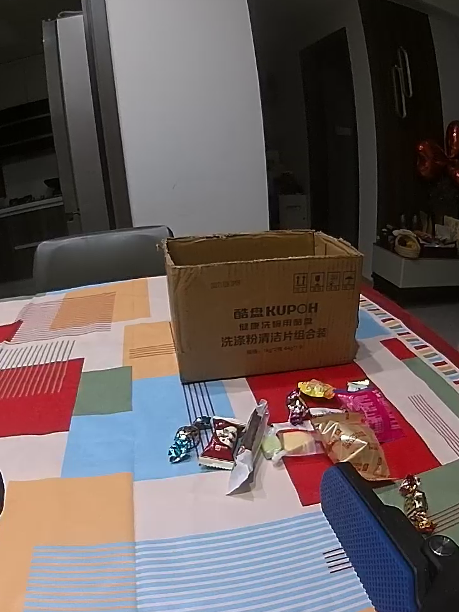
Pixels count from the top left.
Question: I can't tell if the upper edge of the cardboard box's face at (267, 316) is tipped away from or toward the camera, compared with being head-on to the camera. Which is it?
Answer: Toward

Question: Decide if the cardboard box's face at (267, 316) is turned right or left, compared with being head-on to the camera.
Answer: Right

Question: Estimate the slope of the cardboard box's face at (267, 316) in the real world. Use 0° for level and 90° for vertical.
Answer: 88°

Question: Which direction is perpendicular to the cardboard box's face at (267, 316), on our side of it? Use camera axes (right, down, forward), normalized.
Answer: [0.18, 0.39, -0.90]

